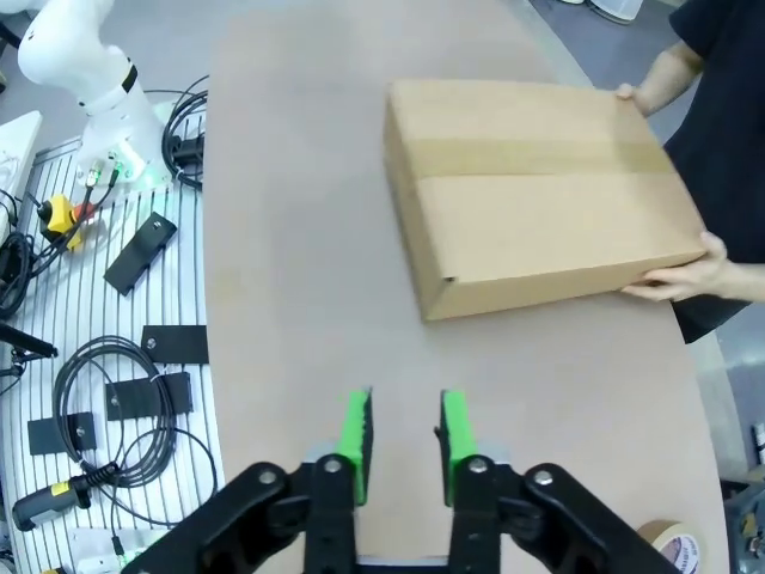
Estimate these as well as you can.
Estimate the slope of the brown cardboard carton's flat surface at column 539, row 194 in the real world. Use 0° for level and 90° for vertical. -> 3°.
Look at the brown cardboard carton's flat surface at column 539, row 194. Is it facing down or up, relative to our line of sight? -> Up.
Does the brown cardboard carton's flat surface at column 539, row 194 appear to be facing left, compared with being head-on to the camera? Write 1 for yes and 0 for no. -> 0
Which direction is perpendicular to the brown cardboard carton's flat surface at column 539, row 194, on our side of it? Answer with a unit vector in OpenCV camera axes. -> (0.09, -0.39, -0.92)
